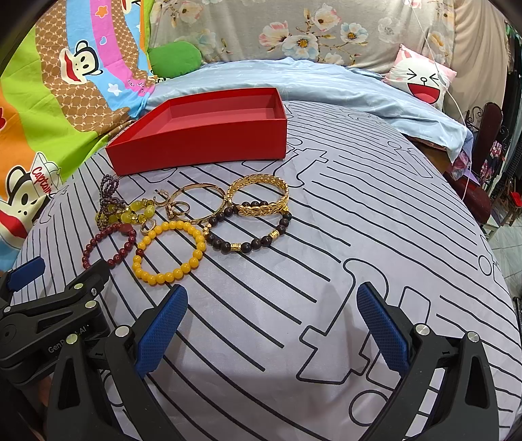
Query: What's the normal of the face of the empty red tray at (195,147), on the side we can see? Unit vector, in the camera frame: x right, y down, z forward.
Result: [0.03, 0.73, -0.68]
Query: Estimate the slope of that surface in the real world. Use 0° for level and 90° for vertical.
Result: 89°
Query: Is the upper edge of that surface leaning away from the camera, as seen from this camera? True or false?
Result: false
